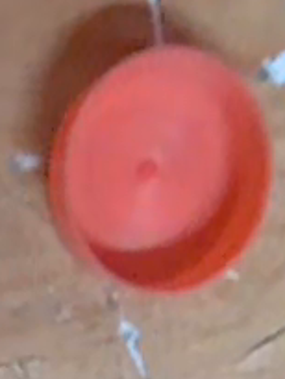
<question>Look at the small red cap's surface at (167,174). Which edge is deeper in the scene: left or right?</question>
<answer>Right.</answer>
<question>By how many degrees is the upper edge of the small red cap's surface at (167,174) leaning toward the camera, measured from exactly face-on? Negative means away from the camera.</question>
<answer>7</answer>
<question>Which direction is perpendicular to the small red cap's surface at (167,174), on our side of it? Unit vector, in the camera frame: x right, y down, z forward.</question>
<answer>(0.33, 0.12, -0.94)</answer>
